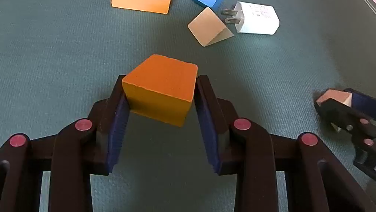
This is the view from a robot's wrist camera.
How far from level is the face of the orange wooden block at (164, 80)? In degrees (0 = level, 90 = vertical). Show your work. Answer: Normal (right, down, forward): [0.20, -0.72, -0.66]
Up: [0.20, -0.42, -0.89]
Result: 22 degrees
